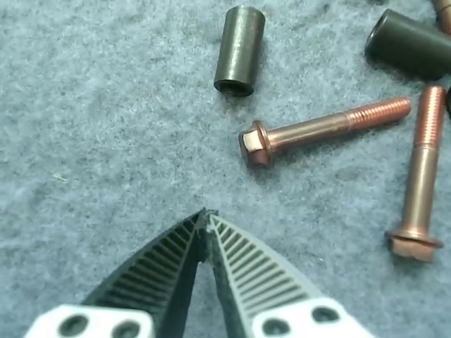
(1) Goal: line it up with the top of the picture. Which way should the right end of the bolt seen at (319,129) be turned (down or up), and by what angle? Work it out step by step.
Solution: Ends: right (410,105); left (241,149)
Result: Turn it 15° down
